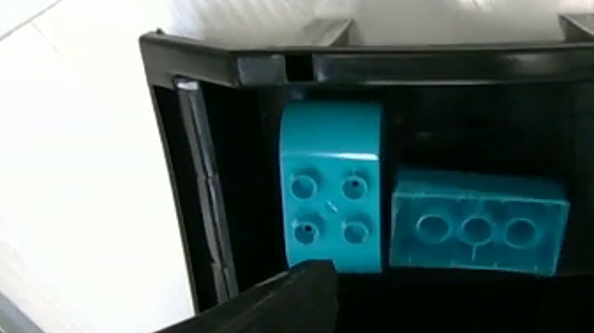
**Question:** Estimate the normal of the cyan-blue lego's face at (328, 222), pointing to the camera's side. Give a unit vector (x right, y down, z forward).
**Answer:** (-0.15, 0.32, -0.94)

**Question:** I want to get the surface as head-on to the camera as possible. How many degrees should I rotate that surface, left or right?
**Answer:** Turn it 7 degrees right

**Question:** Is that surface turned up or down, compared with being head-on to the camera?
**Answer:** Down

